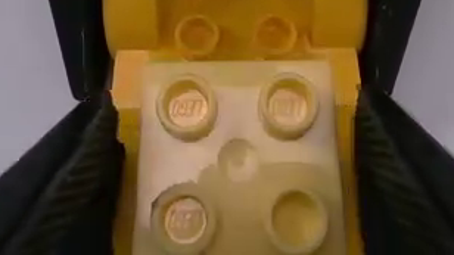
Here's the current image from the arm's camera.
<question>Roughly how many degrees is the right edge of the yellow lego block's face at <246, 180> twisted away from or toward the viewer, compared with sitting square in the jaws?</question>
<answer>Toward by 1 deg</answer>
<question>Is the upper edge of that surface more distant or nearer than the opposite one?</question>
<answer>More distant</answer>
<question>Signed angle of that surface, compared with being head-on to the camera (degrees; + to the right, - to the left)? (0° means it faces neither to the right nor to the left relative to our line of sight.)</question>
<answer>-1</answer>
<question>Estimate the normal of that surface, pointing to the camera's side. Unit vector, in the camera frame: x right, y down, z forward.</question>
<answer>x=-0.05, y=-0.27, z=-0.96</answer>
